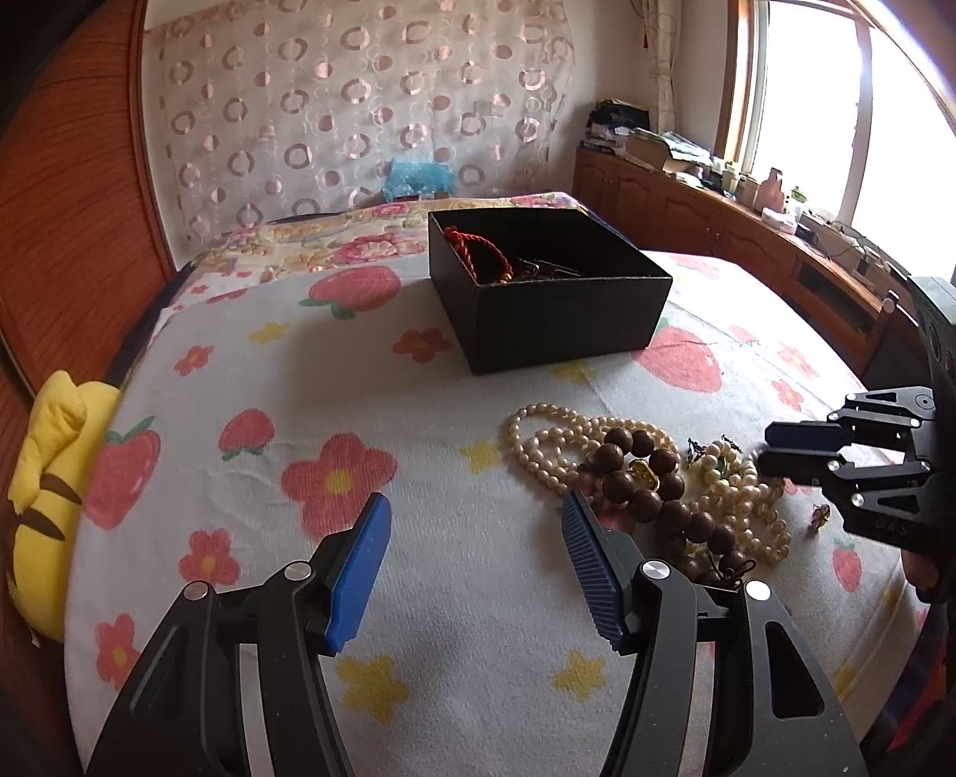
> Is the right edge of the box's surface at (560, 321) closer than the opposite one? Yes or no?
no
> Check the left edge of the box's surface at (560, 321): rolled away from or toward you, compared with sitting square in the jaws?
toward me
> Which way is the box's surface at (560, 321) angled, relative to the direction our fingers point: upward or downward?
downward
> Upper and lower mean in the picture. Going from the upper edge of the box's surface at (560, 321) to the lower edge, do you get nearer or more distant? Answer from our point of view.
more distant
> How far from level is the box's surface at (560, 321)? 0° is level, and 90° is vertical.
89 degrees
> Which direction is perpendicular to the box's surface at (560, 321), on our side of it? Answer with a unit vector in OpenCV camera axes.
(0.28, 0.69, -0.67)
